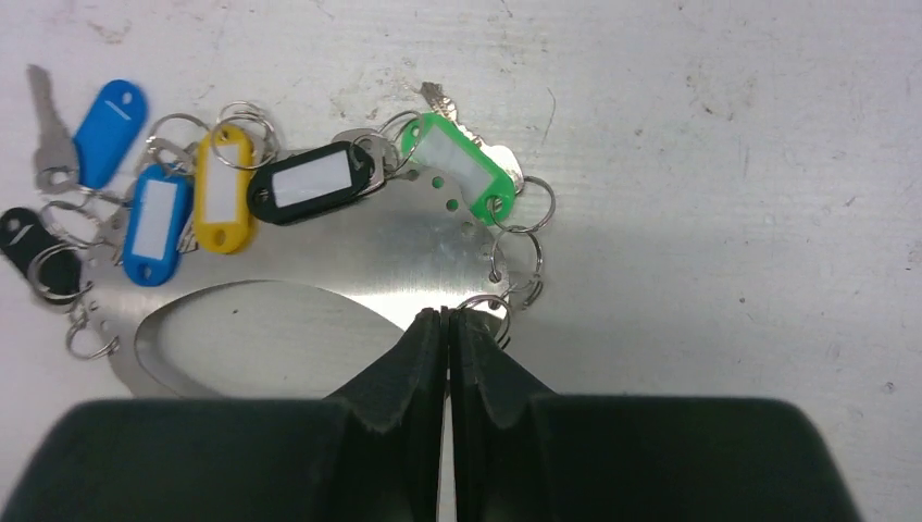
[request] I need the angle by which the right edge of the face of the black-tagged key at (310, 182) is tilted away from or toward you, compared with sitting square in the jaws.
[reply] 8 degrees toward
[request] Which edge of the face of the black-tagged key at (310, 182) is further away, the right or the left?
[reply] left
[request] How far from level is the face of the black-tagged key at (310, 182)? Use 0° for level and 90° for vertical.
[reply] 7 degrees
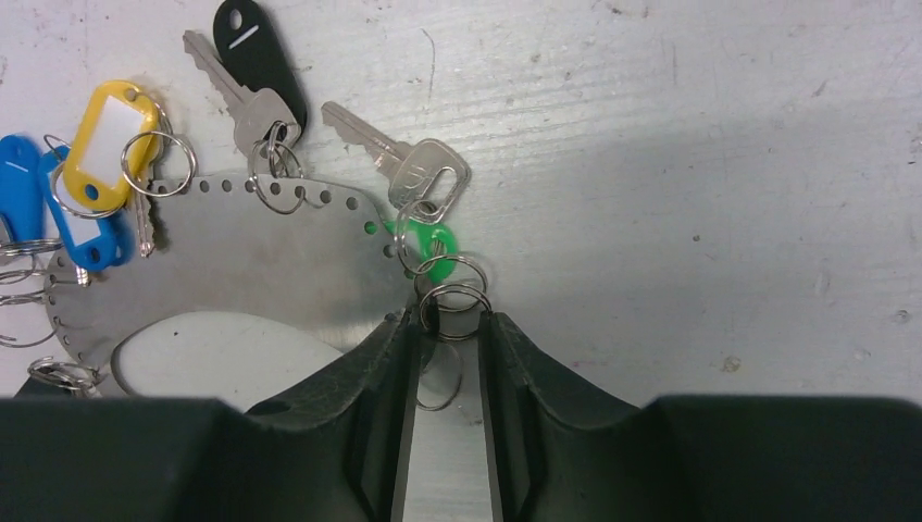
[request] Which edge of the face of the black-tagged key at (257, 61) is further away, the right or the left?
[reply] left
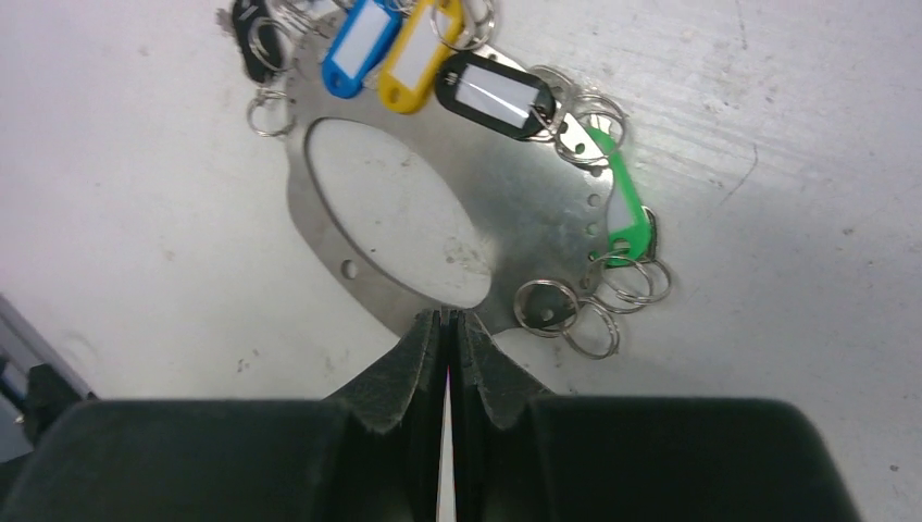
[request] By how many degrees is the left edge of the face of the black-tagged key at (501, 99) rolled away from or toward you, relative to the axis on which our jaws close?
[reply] 26 degrees away
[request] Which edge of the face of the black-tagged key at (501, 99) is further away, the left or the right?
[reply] left
